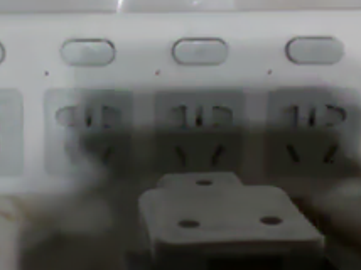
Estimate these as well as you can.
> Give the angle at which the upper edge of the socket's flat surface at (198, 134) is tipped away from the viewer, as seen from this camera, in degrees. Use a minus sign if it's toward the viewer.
-9
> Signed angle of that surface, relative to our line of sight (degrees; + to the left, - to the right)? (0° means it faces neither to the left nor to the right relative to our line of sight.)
-6
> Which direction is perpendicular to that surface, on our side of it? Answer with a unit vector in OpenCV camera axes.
x=0.09, y=0.15, z=-0.98
